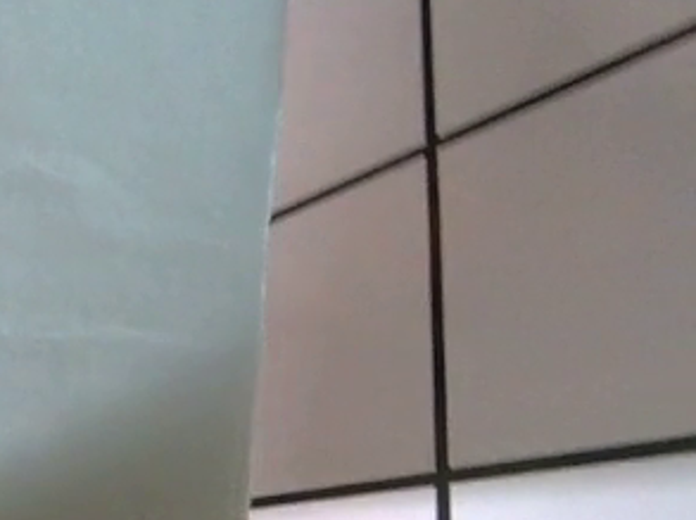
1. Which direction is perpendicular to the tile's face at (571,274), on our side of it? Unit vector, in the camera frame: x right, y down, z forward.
[-0.62, -0.35, -0.70]
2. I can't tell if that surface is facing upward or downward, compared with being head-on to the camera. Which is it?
up
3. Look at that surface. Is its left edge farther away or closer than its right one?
farther away
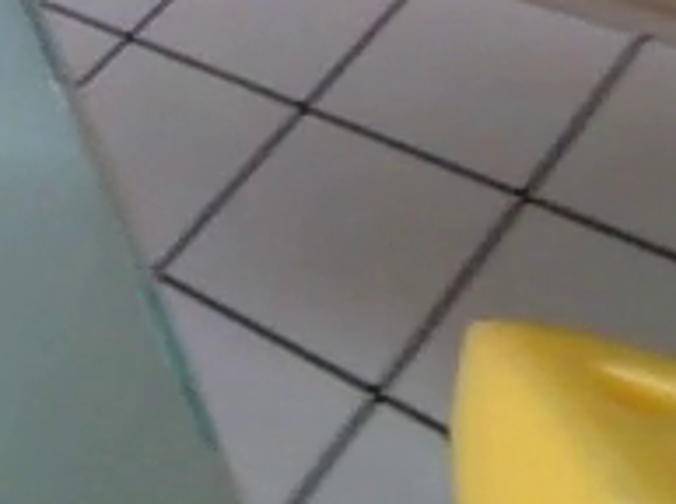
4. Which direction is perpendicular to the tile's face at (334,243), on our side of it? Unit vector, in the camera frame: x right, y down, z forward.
[-0.13, -0.63, -0.76]
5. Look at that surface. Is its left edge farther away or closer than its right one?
farther away
